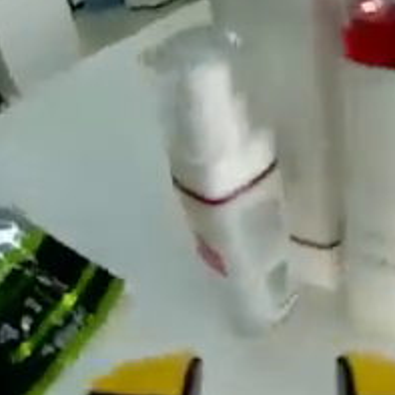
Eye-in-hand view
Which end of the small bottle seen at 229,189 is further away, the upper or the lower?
Lower
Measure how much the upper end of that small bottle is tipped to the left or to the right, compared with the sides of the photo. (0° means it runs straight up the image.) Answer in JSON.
{"direction": "left", "degrees": 16}
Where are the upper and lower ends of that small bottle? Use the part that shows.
190,50 and 270,328
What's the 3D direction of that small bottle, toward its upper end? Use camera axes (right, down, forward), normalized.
x=-0.27, y=-0.80, z=-0.53
